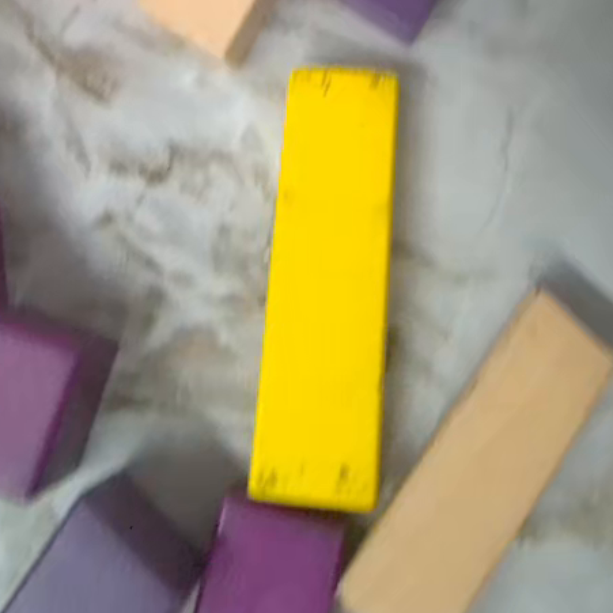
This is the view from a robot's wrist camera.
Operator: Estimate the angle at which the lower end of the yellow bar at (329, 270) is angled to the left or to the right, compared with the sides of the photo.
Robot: To the left by 6 degrees.
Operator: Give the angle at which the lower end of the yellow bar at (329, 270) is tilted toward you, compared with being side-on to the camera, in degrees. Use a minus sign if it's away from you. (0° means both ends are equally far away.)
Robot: 0
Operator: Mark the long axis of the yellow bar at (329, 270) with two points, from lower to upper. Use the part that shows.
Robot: (306, 507) and (348, 69)
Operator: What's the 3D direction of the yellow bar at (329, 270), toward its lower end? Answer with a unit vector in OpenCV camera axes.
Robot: x=-0.11, y=0.99, z=0.02
